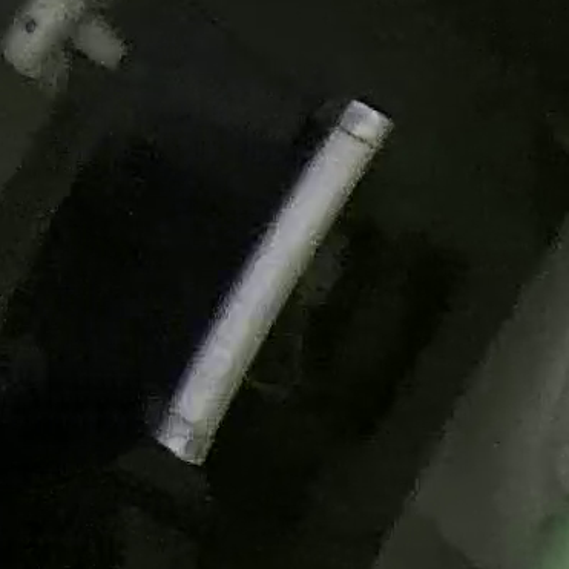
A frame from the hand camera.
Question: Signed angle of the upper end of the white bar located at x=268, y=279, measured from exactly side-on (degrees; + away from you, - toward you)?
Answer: 0

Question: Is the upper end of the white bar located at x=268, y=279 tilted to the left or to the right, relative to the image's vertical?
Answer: Right.

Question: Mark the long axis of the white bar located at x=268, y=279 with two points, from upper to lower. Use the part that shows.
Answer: x=375, y=109 and x=175, y=456

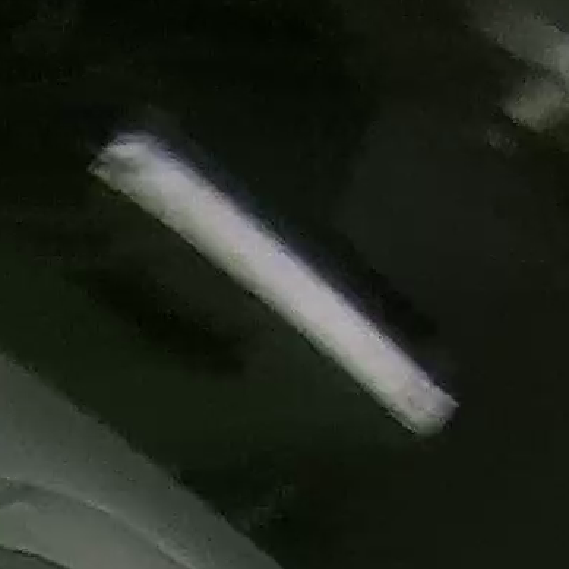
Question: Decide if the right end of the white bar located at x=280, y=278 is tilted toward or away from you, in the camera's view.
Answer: Away.

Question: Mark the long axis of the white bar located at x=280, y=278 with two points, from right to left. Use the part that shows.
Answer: x=441, y=427 and x=108, y=143

